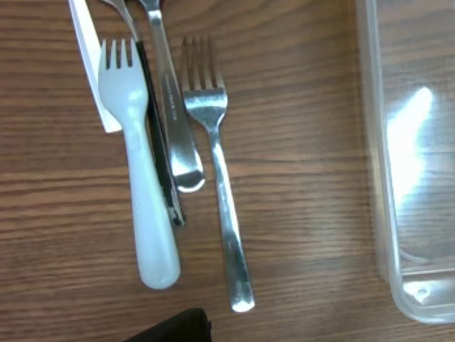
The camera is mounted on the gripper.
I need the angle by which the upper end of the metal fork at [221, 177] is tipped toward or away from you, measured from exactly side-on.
7° away
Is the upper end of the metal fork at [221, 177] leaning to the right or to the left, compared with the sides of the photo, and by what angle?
10° left
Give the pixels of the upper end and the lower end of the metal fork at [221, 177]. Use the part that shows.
[197, 38] and [244, 311]
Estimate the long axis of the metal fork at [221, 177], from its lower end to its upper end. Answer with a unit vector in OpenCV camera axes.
(-0.15, -0.98, 0.13)
